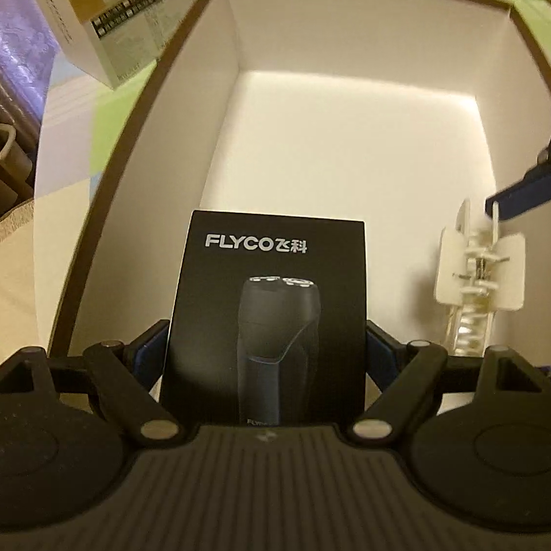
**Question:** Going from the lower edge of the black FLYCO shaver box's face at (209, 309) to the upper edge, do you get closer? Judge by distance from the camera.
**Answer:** nope

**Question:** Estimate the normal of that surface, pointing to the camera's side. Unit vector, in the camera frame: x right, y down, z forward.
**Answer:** x=0.00, y=-0.37, z=-0.93

